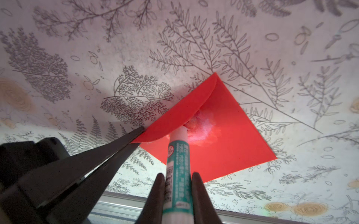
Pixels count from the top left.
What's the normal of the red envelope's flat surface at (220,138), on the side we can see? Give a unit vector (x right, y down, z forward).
(-0.05, 0.58, -0.81)
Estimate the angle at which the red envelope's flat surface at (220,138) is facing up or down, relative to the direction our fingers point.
9 degrees down
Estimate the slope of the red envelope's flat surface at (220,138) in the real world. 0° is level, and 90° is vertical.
2 degrees
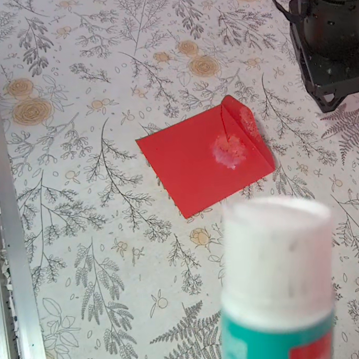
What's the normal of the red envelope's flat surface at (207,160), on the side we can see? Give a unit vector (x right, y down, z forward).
(-0.07, -0.61, -0.79)
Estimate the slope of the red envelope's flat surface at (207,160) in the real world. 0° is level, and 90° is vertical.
1 degree
